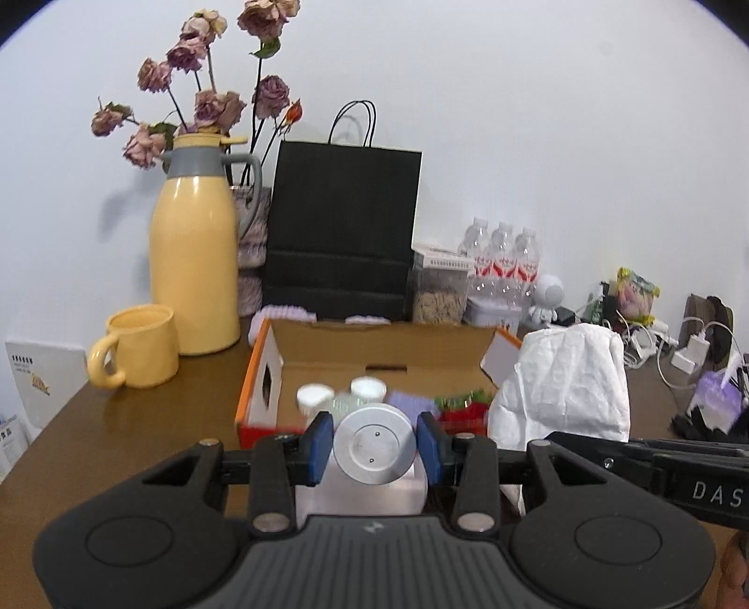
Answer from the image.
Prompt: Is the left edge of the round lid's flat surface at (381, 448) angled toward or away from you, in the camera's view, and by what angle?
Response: 2 deg away

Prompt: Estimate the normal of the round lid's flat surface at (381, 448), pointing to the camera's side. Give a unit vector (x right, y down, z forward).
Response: (-0.06, -0.26, -0.96)

